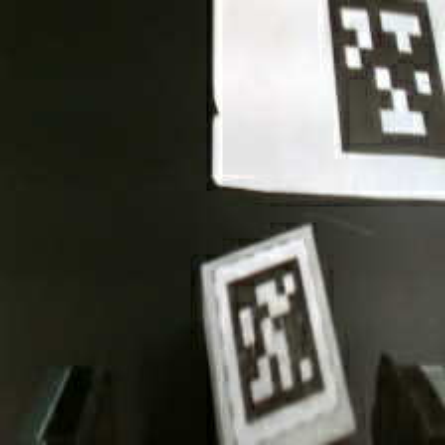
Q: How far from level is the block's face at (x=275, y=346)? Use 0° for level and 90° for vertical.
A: 1°
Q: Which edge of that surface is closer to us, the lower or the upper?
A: lower
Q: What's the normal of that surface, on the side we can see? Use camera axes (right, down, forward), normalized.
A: [0.05, -0.39, -0.92]
